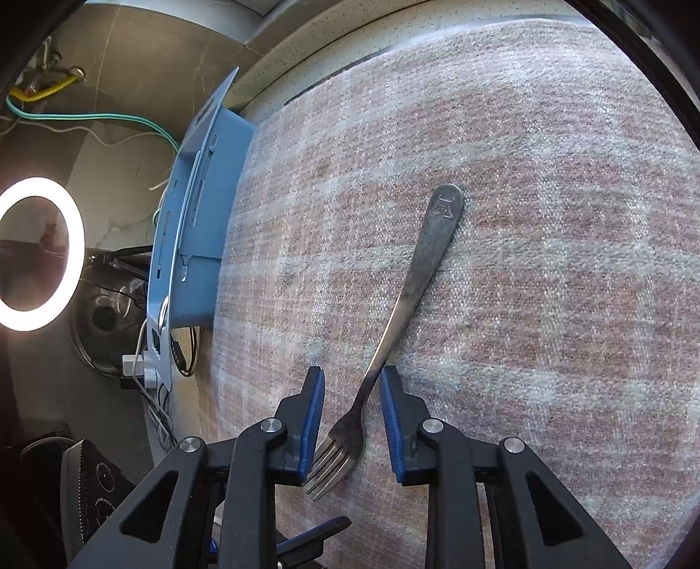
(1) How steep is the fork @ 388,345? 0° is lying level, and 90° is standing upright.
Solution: 1 deg.
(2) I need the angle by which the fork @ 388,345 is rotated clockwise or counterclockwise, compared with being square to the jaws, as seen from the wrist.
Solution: Clockwise by 20 deg.
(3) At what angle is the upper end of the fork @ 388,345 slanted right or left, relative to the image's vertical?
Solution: Right by 24 deg.
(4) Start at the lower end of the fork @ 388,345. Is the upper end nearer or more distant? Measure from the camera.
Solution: Nearer.
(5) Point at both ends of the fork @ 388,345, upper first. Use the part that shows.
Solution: 451,183 and 312,499
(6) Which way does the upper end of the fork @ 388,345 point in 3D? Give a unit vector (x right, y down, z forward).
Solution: (0.35, -0.93, -0.13)
